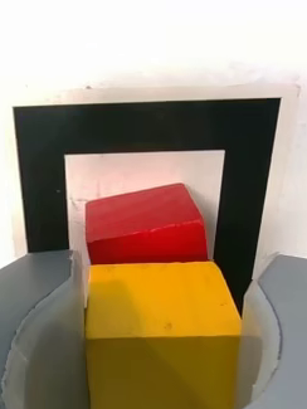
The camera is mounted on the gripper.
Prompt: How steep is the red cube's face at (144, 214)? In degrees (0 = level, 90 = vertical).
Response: 89 degrees.

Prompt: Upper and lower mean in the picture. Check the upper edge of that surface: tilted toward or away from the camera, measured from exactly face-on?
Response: Away from the camera.

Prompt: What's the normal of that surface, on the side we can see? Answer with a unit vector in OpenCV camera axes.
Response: [-0.16, -0.91, -0.38]

